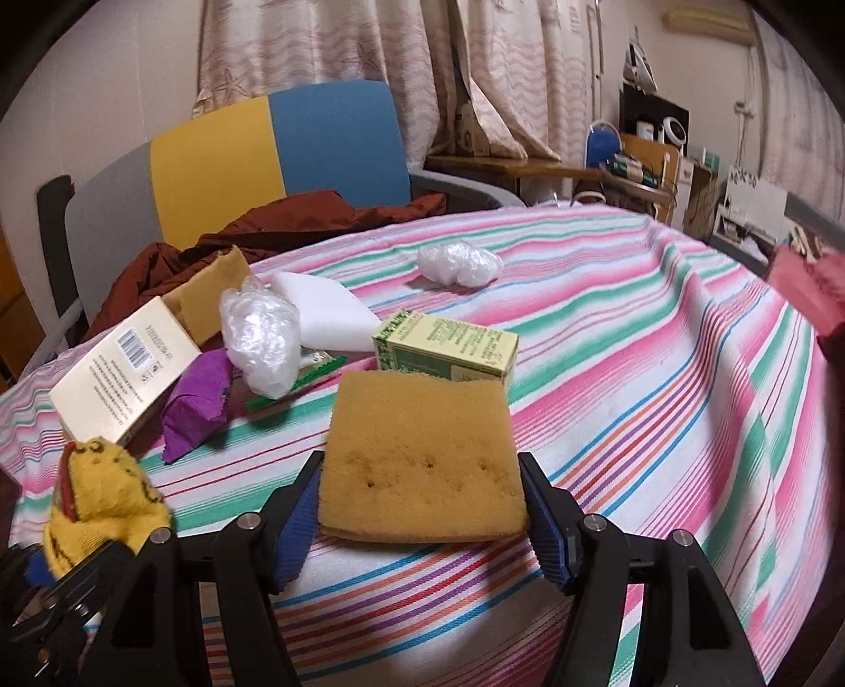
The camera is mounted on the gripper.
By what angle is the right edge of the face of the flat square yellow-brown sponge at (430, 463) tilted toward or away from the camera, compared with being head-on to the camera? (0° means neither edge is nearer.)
0 degrees
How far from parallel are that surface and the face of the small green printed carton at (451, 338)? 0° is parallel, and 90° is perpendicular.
12 degrees
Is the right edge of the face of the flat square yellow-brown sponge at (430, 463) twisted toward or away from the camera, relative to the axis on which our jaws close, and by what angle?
toward by 2 degrees
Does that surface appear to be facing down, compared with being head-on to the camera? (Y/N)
N
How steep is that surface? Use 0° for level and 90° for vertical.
14 degrees
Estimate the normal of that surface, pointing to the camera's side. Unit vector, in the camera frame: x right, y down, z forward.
(-0.02, -0.63, -0.78)
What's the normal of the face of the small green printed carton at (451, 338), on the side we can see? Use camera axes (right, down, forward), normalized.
(-0.06, -0.77, -0.63)
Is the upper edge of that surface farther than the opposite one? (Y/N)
Y
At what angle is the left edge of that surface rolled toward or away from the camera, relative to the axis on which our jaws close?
away by 4 degrees
